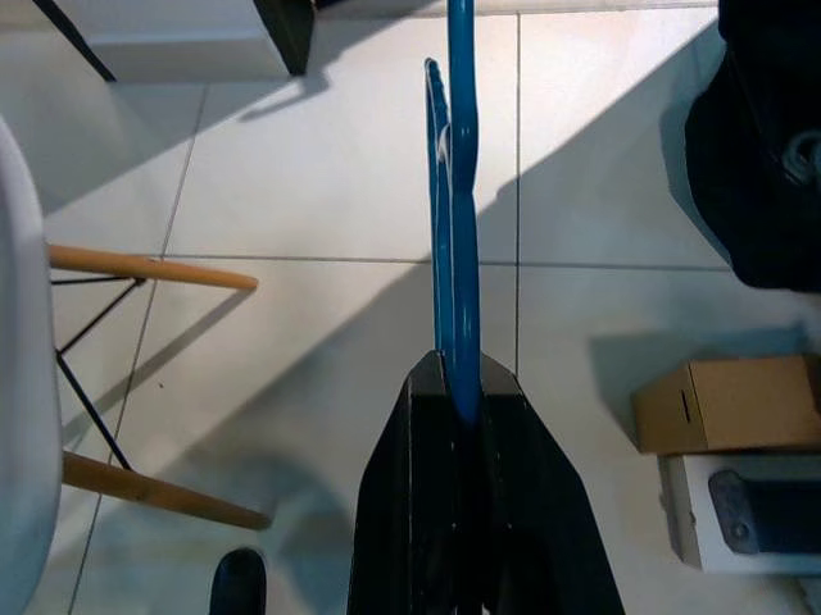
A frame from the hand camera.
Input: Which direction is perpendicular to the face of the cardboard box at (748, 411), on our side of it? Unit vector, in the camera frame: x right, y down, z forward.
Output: [-0.21, -0.33, -0.92]
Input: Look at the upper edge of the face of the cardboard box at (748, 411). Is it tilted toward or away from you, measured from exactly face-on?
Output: Away from me.
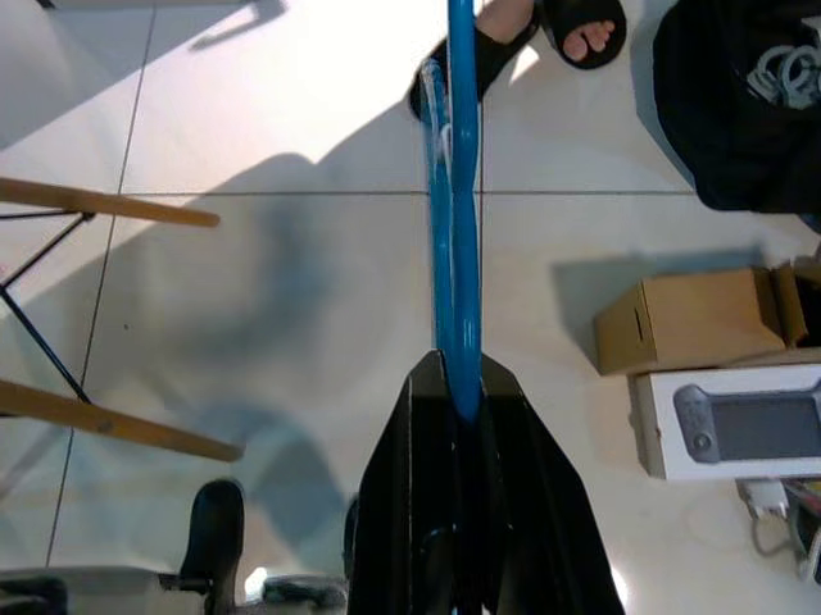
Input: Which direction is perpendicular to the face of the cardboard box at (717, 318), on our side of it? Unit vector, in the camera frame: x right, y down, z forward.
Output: [-0.20, -0.22, -0.96]
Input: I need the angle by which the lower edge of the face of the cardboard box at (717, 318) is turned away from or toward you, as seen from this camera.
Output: 12 deg toward me.
